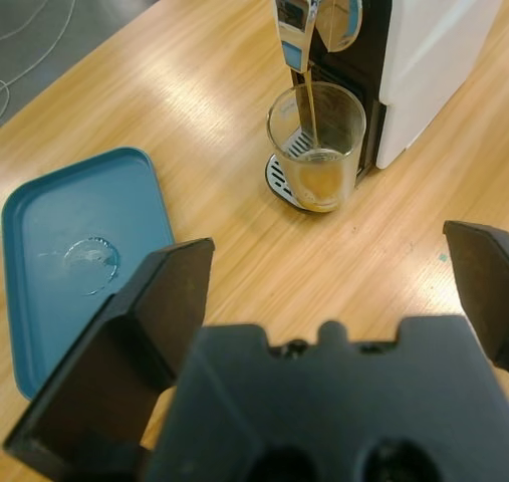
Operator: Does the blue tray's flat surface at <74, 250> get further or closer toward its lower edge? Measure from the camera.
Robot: Closer
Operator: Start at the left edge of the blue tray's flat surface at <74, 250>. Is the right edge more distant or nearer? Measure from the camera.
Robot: Nearer
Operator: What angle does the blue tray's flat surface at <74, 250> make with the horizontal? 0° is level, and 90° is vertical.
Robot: 0°
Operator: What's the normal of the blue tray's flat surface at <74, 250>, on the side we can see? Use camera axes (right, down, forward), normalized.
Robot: [-0.25, -0.34, -0.91]
